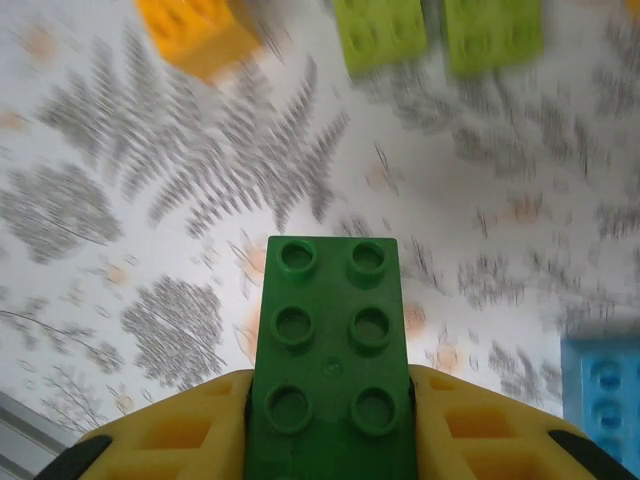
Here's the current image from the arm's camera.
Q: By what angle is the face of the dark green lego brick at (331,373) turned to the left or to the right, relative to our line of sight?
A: 0°.
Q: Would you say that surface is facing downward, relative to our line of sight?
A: Nope.
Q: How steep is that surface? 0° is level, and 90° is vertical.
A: 35°.
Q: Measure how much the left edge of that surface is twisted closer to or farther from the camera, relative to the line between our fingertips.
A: 1° farther.
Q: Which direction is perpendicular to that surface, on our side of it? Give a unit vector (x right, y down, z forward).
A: [-0.03, -0.45, -0.89]
